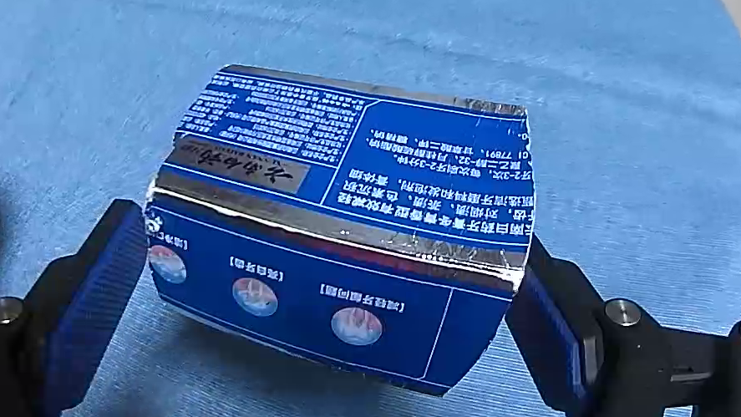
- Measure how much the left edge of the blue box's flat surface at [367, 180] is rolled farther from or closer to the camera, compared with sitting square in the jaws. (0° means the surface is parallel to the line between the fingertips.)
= 6° farther.
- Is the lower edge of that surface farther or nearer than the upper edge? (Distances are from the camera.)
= Nearer.
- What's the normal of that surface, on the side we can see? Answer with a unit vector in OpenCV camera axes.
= [-0.01, -0.61, -0.79]
